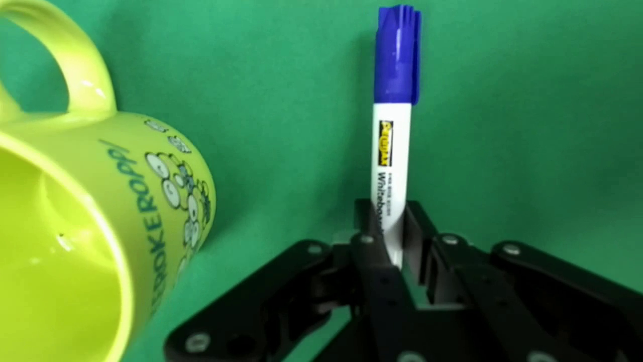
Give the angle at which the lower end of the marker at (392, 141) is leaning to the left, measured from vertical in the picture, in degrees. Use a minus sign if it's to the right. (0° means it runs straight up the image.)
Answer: 3
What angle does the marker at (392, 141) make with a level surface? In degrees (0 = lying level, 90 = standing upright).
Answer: 2°
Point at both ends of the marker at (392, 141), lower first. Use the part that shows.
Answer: (385, 266) and (399, 5)
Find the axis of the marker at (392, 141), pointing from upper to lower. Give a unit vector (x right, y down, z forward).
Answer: x=-0.01, y=0.98, z=0.19
